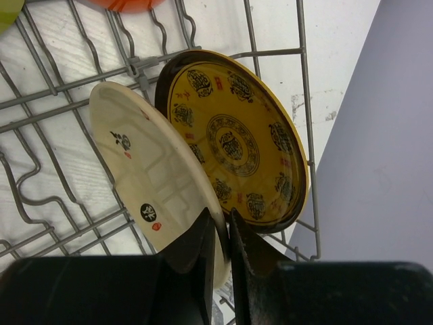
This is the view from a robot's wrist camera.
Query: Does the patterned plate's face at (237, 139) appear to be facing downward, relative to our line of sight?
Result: yes
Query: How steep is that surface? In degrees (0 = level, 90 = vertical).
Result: 80 deg
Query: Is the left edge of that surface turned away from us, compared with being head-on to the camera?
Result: yes
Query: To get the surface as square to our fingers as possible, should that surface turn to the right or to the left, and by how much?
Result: turn it 44 deg right
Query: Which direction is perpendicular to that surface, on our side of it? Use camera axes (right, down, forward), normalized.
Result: [-0.70, 0.47, -0.54]
